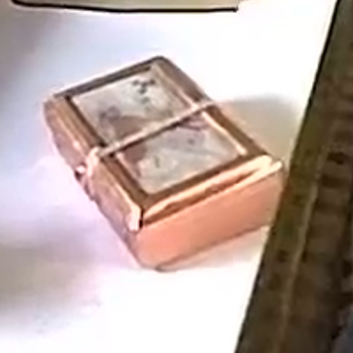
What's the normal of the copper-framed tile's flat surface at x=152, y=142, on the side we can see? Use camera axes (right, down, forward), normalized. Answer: [-0.20, -0.81, -0.55]
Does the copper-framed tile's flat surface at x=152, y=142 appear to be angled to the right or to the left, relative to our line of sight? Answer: left
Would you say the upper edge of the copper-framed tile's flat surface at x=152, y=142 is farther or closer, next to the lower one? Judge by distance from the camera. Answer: farther
